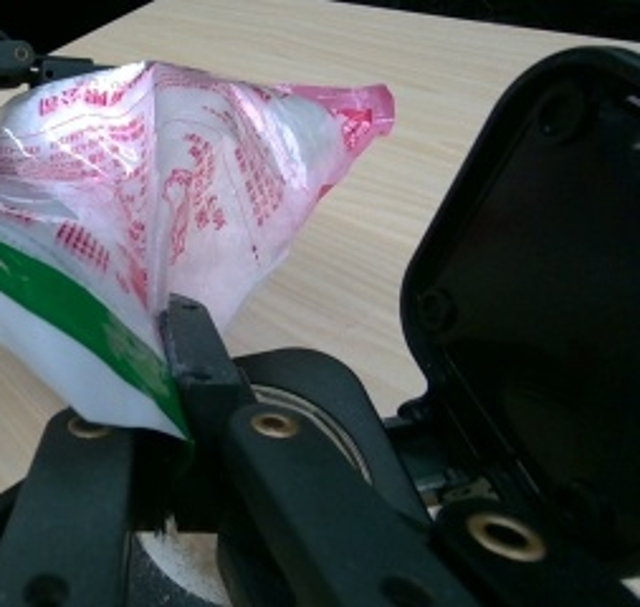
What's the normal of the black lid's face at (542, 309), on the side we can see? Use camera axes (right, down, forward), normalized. [-0.91, 0.07, -0.41]
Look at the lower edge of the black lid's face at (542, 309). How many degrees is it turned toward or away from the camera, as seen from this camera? Away by 6°
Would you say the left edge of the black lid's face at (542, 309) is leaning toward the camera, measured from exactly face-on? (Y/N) N
